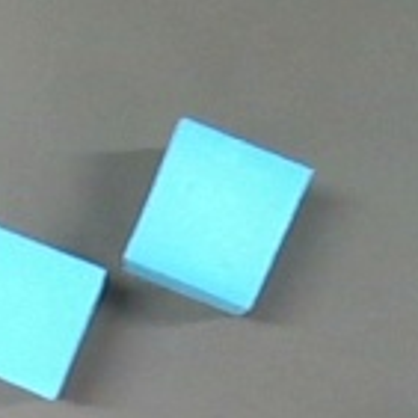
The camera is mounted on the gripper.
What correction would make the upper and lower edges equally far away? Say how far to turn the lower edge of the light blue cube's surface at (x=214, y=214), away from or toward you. Turn it 7° away from me
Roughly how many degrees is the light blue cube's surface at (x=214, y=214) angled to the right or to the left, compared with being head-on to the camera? 3° right
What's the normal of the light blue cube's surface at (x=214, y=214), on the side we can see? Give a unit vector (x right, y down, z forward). [0.05, -0.13, -0.99]
